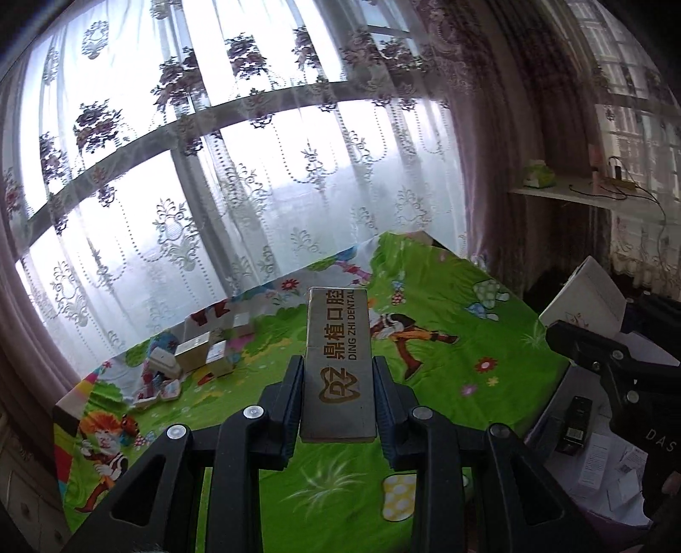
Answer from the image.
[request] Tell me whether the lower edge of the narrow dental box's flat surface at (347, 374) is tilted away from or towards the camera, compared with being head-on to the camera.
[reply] towards the camera
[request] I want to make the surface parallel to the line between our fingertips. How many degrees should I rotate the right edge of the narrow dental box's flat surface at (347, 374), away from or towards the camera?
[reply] turn it away from the camera by 1 deg
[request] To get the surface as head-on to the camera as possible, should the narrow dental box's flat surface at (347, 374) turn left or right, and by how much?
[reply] turn it left by 2 deg
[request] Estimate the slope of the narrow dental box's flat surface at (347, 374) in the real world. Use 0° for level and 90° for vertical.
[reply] 28 deg
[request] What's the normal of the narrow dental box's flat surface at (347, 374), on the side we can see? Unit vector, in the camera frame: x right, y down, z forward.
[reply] [0.01, -0.69, -0.72]
